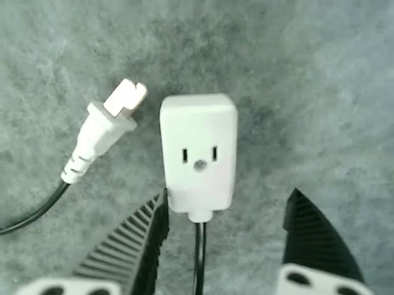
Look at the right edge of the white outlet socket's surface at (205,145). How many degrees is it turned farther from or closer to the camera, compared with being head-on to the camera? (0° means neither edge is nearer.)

Farther by 3 deg

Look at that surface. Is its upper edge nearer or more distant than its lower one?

Nearer

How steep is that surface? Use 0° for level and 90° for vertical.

11 deg

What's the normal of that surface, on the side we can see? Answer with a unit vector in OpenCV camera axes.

[0.02, 0.39, -0.92]

